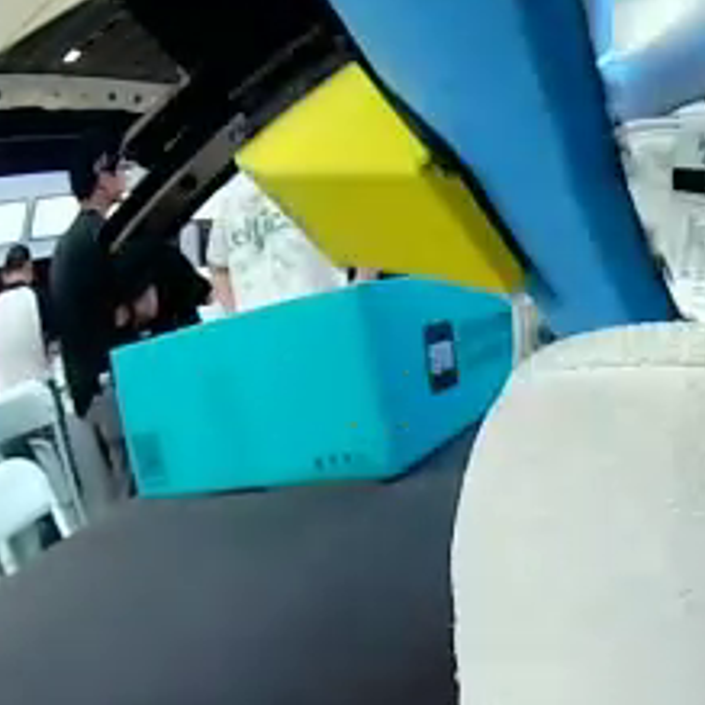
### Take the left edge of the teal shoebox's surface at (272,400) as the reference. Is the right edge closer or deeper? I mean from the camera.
closer

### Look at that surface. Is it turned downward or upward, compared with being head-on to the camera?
down

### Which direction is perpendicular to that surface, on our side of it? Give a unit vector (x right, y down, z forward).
(-0.52, 0.17, -0.84)

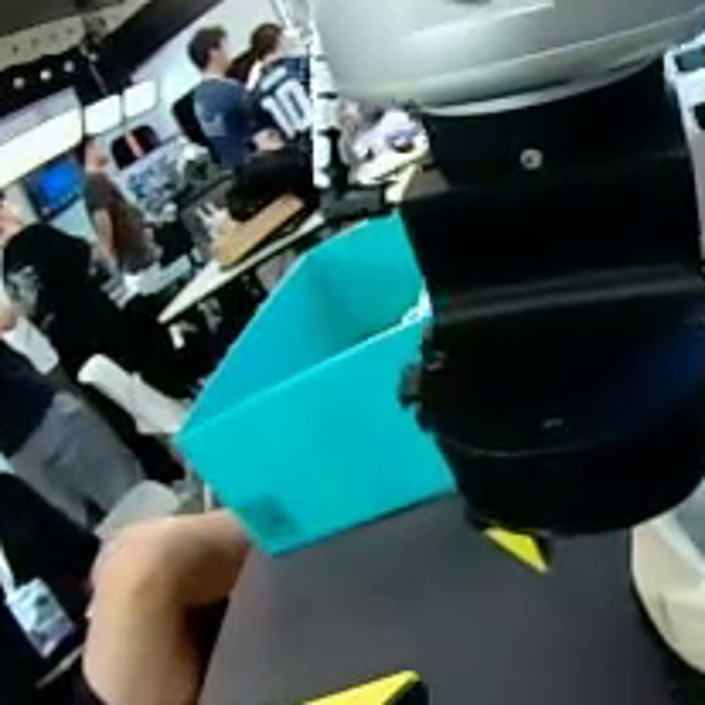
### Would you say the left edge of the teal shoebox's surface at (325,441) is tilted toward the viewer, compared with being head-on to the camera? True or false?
false

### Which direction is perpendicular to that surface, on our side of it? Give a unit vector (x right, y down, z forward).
(-0.24, 0.52, -0.82)

